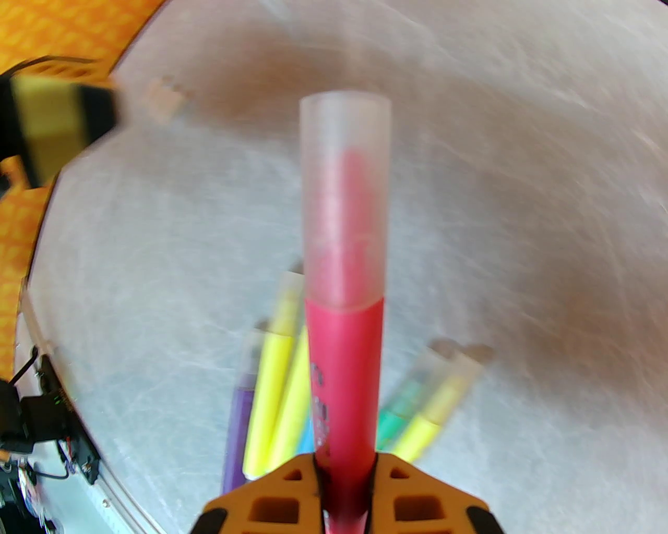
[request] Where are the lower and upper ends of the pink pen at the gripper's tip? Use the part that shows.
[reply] (347, 533) and (342, 91)
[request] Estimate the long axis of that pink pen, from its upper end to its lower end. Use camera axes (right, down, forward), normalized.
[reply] x=0.02, y=0.98, z=0.19
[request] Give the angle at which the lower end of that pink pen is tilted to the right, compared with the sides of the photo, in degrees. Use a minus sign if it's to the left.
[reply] 1
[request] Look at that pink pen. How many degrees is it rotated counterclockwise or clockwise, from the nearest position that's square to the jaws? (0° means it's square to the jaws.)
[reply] CCW by 1 degree.
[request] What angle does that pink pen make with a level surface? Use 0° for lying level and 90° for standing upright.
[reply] 19 degrees.
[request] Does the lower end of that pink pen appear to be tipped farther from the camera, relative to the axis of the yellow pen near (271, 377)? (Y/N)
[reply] Y
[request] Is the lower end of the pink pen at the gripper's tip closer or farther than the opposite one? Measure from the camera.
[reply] Farther.
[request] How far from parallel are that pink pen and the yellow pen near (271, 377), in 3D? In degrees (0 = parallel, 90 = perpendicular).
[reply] 23 degrees.
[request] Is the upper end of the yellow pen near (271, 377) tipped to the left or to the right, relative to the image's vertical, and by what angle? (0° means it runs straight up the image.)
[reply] Right by 12 degrees.
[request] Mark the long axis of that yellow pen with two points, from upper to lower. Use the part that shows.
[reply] (295, 273) and (251, 479)
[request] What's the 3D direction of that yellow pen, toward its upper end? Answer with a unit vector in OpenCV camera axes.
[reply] x=0.23, y=-0.96, z=0.13
